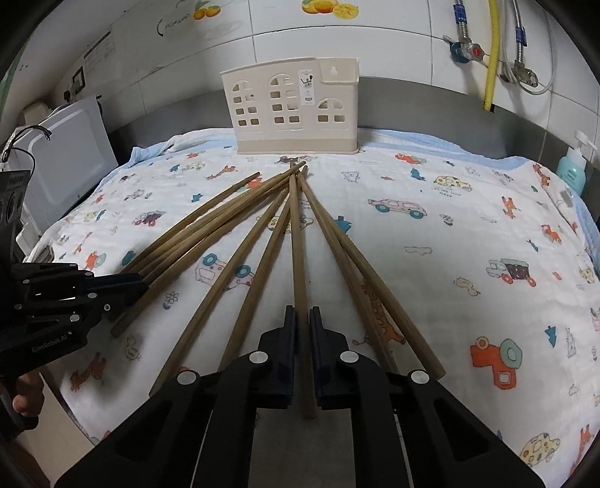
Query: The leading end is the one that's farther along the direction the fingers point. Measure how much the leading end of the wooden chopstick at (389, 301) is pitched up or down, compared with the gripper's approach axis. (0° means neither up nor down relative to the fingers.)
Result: 28 degrees up
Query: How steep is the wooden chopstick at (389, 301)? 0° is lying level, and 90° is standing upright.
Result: 1 degree
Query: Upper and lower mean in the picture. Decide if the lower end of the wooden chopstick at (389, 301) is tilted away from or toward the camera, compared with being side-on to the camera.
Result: toward
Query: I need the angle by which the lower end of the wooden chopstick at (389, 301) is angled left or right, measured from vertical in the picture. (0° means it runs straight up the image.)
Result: 35 degrees right
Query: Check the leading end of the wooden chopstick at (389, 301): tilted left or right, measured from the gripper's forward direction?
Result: left
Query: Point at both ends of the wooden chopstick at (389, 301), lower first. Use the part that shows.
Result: (440, 378) and (332, 225)
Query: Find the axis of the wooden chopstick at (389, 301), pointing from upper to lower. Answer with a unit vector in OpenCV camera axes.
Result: [0.33, 0.60, -0.72]
